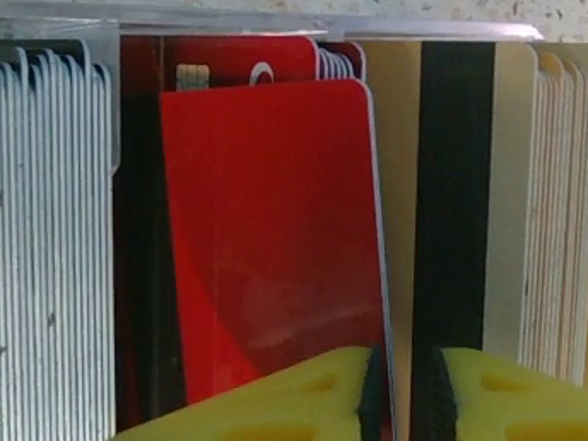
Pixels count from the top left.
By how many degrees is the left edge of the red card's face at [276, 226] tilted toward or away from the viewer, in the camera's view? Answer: away by 20 degrees
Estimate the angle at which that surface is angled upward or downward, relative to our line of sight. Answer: down by 12 degrees
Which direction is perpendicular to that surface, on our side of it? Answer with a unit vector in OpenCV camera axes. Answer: x=-0.31, y=0.19, z=-0.93
